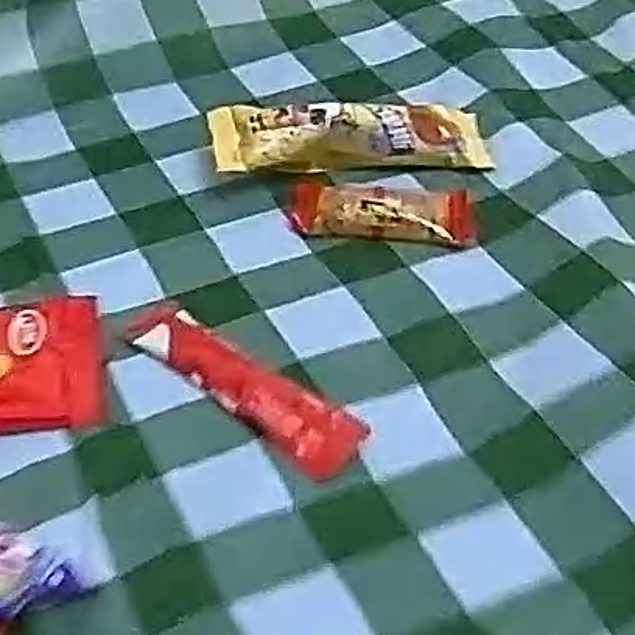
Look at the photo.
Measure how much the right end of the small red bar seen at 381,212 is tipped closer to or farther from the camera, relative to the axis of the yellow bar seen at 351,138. 17° closer
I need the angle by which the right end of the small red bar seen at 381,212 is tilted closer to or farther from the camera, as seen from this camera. 3° closer
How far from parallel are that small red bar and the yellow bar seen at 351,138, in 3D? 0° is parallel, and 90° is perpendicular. 18°
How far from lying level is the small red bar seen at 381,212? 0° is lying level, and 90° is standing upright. 1°
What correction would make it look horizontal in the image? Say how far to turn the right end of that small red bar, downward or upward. turn it 4° up
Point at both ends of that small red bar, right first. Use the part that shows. 481,219 and 282,206
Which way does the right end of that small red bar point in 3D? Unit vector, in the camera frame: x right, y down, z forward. (0.99, 0.07, -0.10)
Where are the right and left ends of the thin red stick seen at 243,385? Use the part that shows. 356,464 and 129,307
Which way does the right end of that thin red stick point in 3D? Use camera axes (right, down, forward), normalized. (0.71, 0.43, -0.56)
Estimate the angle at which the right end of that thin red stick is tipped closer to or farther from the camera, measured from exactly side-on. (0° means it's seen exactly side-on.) 36° closer
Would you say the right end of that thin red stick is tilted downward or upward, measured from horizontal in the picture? down
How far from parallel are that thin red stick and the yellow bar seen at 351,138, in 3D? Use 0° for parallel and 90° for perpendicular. 55°
